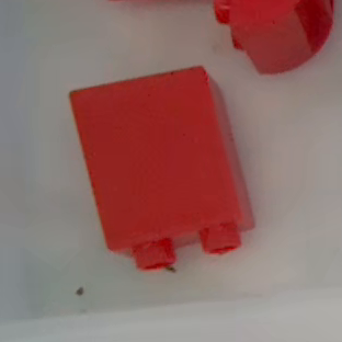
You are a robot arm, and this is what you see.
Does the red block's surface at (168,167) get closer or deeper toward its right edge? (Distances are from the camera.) closer
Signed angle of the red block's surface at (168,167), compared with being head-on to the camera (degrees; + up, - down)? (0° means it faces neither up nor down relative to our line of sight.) 15
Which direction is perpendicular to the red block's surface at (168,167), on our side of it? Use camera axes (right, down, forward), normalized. (-0.33, -0.24, -0.91)
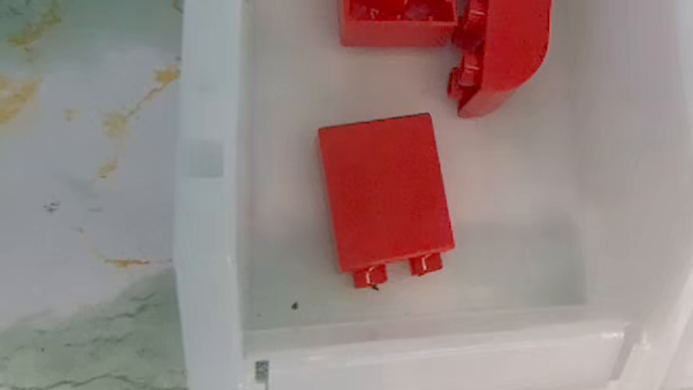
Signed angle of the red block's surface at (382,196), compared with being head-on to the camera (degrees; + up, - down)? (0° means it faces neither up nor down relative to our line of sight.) 8
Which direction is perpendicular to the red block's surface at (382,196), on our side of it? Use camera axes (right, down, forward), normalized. (0.06, -0.15, -0.99)
